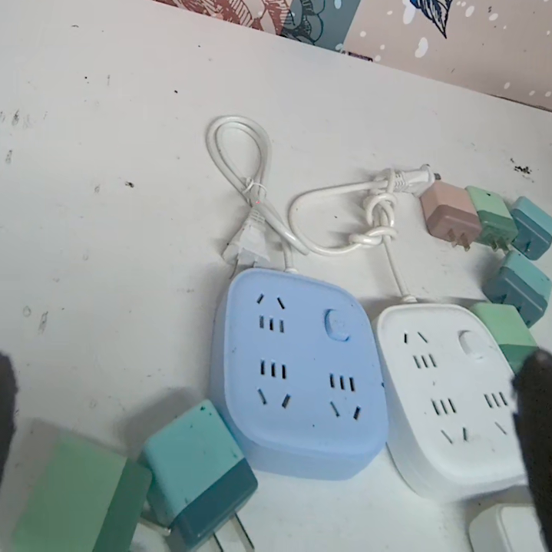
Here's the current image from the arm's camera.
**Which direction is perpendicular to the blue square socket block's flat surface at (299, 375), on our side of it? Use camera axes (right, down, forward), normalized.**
x=0.37, y=-0.55, z=-0.75

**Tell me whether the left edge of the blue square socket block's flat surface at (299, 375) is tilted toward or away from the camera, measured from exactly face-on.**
Toward the camera.

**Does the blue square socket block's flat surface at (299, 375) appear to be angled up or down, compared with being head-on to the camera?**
Up.

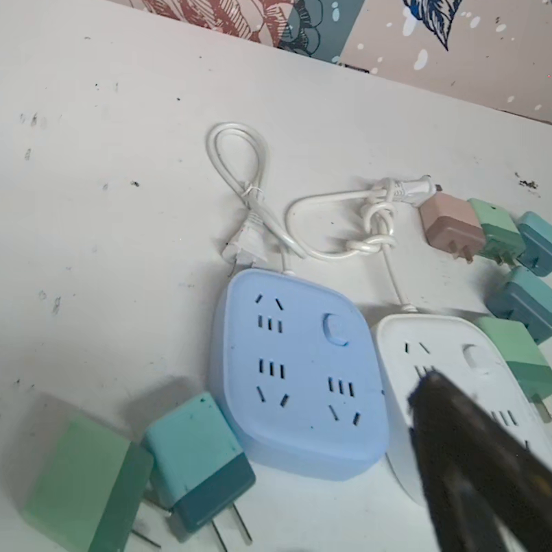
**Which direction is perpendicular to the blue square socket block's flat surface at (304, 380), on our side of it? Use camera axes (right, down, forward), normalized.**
x=0.41, y=-0.52, z=-0.75

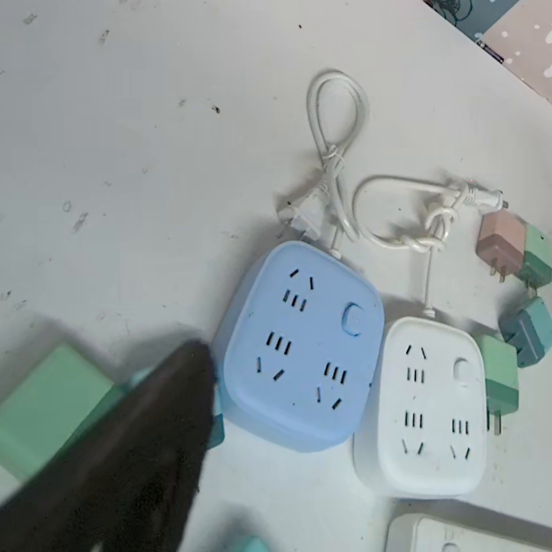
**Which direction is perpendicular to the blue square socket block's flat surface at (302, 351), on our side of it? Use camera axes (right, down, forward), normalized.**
x=0.46, y=-0.24, z=-0.86

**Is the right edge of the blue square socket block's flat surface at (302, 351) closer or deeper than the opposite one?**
Deeper.

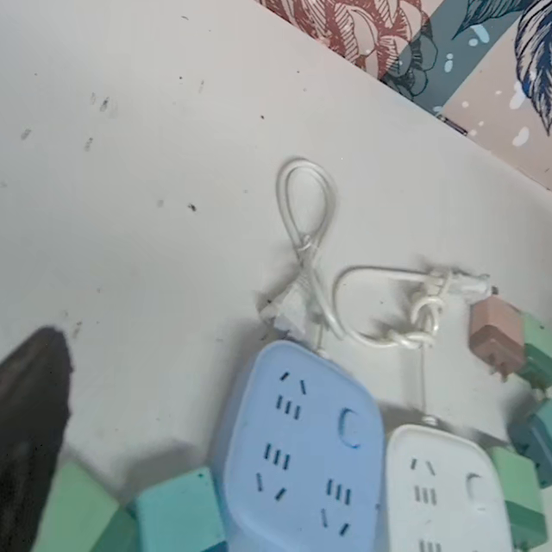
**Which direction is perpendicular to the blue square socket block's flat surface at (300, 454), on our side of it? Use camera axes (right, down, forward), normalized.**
x=0.49, y=-0.42, z=-0.76

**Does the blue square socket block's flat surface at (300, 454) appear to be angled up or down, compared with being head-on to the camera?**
Up.

